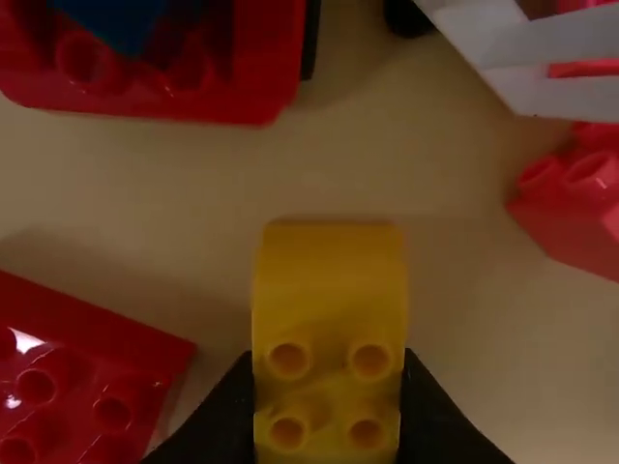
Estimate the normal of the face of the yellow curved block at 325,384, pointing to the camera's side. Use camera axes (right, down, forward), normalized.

[-0.06, -0.02, -1.00]

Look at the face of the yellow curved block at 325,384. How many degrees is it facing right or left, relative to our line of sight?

left by 1°

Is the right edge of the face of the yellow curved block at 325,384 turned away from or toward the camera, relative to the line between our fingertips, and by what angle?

toward by 2°

